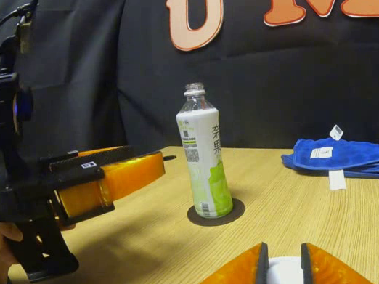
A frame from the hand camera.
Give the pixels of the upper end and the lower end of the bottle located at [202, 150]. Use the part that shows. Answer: [193, 83] and [217, 217]
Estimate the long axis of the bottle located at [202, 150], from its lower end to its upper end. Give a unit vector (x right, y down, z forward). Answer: (-0.15, -0.98, -0.11)
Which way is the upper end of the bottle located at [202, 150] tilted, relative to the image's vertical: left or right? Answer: Left
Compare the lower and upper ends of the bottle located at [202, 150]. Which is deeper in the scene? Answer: Lower
